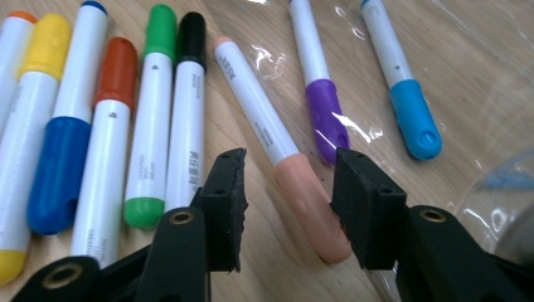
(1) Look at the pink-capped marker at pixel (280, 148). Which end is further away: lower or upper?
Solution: Upper.
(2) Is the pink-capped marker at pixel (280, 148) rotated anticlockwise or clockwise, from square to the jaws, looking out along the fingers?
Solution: Anticlockwise.
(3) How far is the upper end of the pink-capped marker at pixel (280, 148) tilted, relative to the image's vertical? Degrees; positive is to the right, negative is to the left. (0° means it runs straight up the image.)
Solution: -29
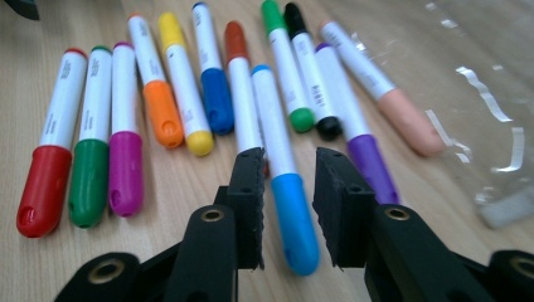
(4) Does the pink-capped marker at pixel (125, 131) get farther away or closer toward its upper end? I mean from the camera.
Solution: Farther away.
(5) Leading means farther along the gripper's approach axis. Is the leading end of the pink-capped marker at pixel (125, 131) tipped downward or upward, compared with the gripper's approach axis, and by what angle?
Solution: 40 degrees up.
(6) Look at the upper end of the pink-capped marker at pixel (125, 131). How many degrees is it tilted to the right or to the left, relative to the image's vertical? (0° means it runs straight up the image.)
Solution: 1 degree left.
